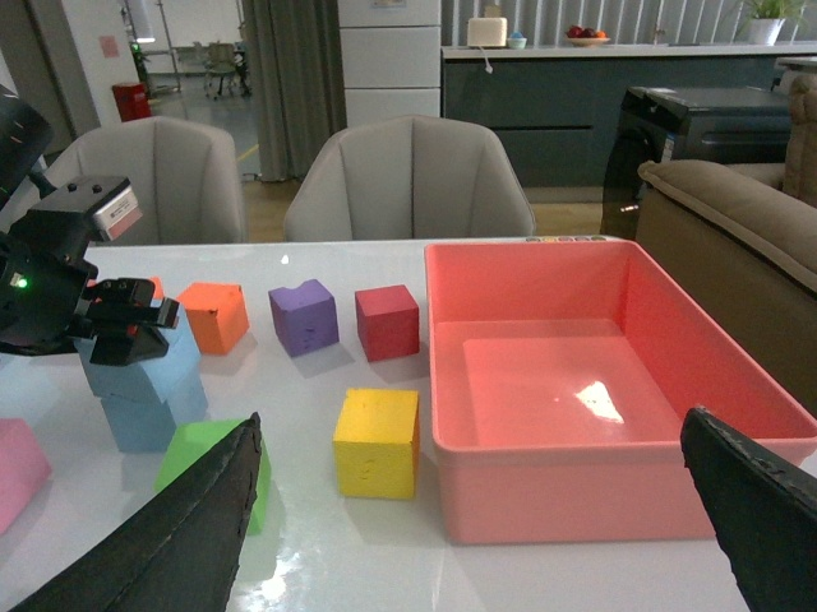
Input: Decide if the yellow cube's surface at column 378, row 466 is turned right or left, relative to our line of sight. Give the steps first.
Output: Normal (right, down, forward): (-0.10, 0.50, -0.86)
Result: Left
